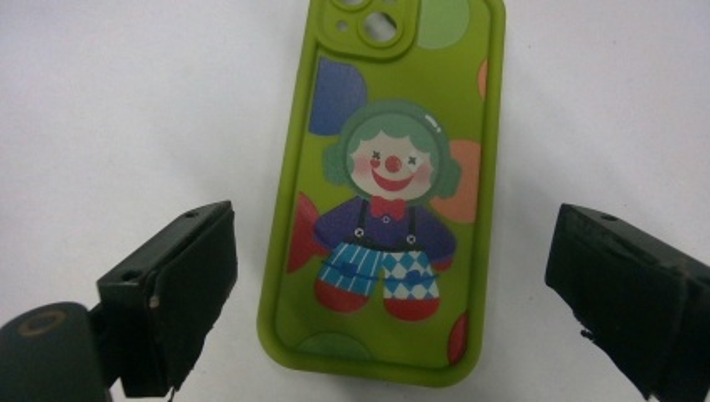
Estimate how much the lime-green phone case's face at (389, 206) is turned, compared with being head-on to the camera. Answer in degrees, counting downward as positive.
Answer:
-6
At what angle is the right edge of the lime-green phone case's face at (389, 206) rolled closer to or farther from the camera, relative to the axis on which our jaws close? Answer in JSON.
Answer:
{"direction": "farther", "degrees": 1}
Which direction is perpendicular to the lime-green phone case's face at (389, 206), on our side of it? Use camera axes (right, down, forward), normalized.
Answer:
x=0.03, y=-0.13, z=-0.99
